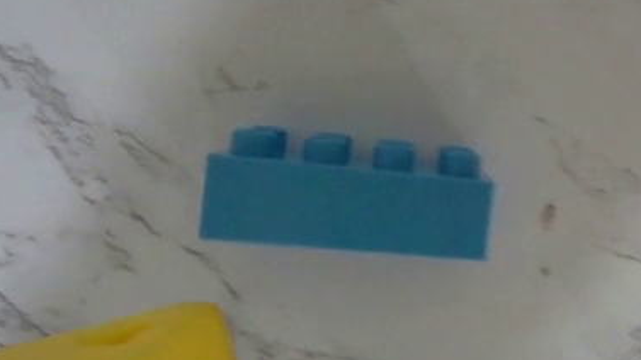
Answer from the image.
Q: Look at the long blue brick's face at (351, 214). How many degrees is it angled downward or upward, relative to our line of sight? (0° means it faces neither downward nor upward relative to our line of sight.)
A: 11° down
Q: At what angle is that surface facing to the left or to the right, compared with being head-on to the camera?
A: 5° left
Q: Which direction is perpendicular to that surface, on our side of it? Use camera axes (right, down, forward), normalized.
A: [-0.12, 0.15, -0.98]
